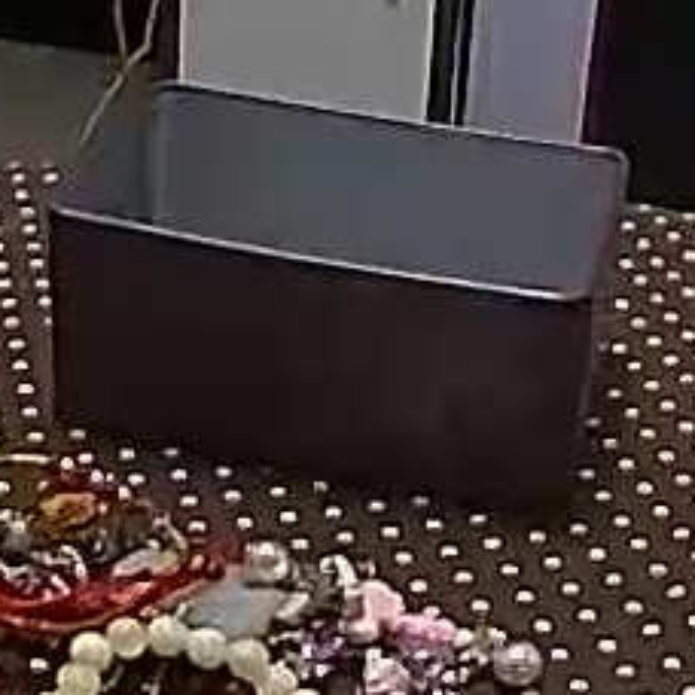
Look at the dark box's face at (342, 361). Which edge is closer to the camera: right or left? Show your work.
Normal (right, down, forward): (-0.23, 0.50, -0.83)
Result: Right

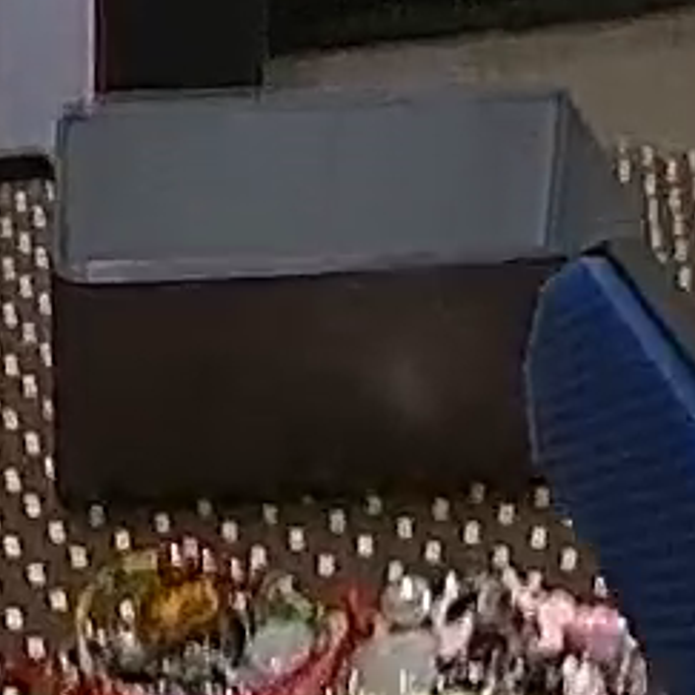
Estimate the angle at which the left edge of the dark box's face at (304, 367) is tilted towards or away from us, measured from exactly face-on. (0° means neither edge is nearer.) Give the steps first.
Normal (right, down, forward): (0.13, 0.54, -0.83)
Result: Towards by 8°

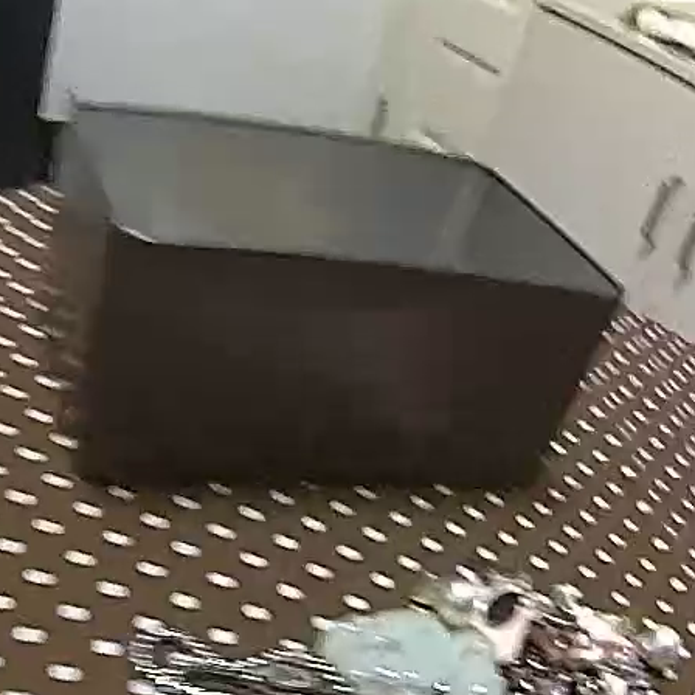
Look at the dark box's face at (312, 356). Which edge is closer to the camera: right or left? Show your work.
Normal (right, down, forward): (0.35, 0.55, -0.75)
Result: Left

